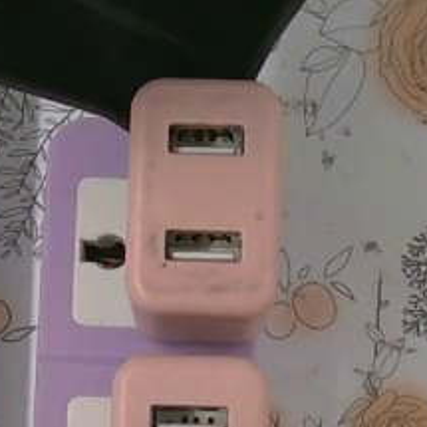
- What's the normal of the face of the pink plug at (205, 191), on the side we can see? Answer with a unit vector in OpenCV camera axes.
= x=0.01, y=-0.27, z=-0.96
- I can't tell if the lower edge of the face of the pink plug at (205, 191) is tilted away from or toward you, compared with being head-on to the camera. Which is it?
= Toward
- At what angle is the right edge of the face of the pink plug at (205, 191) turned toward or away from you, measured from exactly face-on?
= 0°
